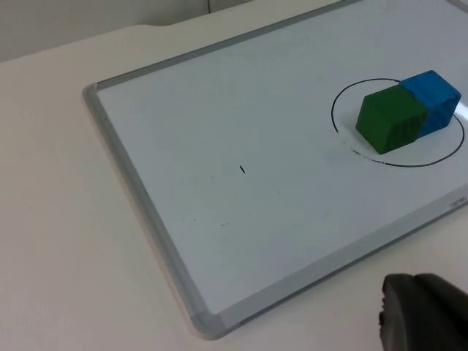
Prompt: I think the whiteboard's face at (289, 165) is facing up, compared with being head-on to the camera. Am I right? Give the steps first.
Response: Normal (right, down, forward): x=-0.05, y=-0.66, z=-0.75
Result: Yes

